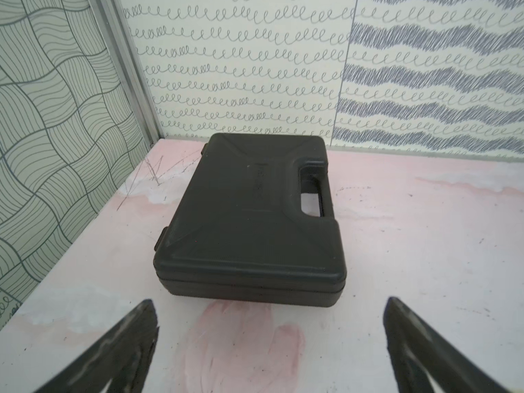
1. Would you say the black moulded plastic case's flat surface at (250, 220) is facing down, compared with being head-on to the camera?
nope
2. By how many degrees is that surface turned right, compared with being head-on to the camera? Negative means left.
-5
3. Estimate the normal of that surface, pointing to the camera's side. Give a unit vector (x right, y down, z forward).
x=-0.03, y=-0.70, z=-0.71
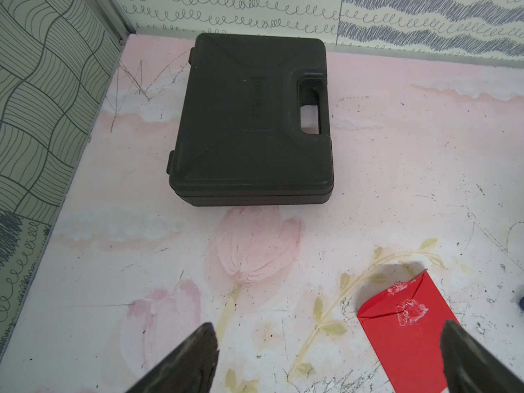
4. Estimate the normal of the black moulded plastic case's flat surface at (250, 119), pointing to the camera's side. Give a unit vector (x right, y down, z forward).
x=-0.16, y=-0.37, z=-0.91
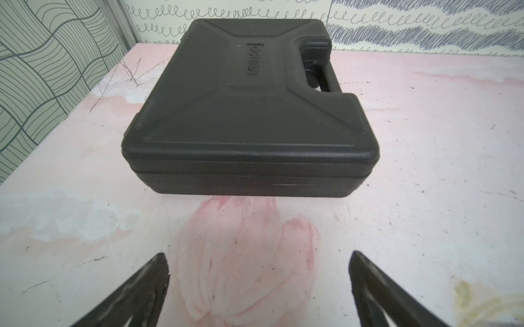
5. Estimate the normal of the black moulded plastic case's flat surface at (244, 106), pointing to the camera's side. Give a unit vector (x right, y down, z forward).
x=0.02, y=-0.57, z=-0.82
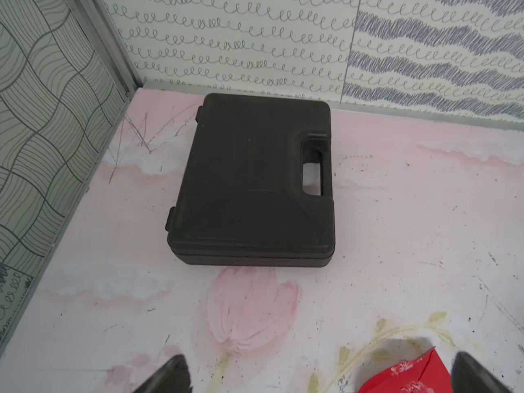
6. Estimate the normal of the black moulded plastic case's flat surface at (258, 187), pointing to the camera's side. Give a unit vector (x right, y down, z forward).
x=-0.08, y=-0.53, z=-0.84
